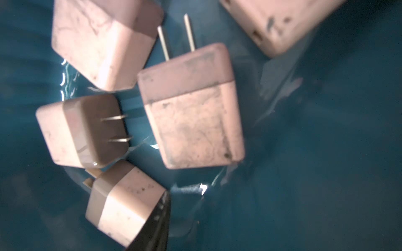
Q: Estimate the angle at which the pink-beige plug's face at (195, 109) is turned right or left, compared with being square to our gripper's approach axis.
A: left by 12 deg
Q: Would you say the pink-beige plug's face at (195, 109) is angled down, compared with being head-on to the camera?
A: yes
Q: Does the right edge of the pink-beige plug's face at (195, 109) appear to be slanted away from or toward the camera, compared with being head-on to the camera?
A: toward the camera
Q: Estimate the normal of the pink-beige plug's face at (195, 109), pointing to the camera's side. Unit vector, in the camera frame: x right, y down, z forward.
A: x=-0.19, y=0.30, z=-0.93
